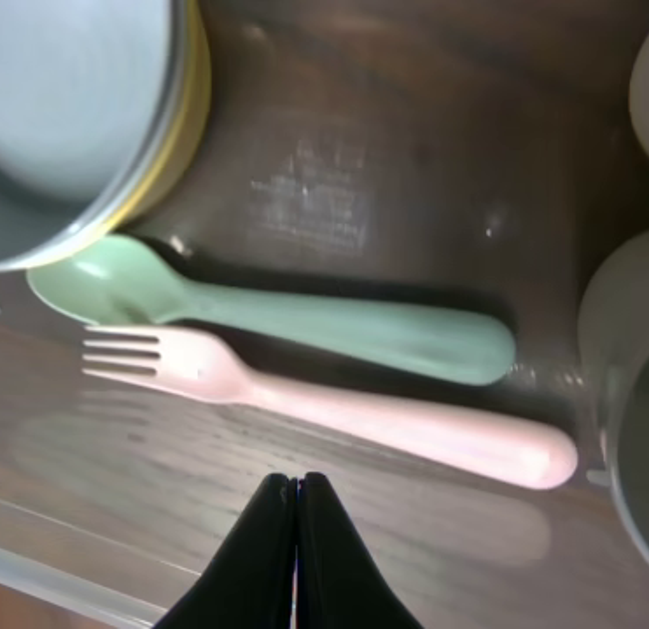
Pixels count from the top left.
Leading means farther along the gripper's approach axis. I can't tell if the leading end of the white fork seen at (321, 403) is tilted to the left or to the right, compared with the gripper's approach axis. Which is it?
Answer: Left
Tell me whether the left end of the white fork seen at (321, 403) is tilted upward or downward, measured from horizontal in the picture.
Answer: Up
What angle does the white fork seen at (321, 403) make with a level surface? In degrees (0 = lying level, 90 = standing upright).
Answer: 1°
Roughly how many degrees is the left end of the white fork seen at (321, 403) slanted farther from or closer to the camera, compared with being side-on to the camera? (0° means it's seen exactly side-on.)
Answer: 7° farther
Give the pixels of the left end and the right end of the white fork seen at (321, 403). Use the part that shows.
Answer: (85, 340) and (575, 470)
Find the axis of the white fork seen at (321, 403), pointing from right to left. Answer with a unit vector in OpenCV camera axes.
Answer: x=-0.96, y=-0.23, z=0.13
